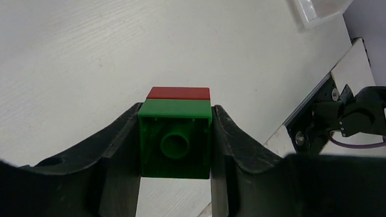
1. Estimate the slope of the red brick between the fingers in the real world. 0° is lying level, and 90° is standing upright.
40 degrees.
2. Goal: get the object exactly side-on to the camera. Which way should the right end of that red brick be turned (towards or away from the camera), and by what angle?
Turn it 7 degrees away from the camera.
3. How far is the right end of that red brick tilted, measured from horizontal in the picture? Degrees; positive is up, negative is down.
-1
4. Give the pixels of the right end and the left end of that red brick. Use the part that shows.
(209, 93) and (147, 92)
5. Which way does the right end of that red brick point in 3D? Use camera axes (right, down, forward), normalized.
x=1.00, y=0.02, z=-0.06
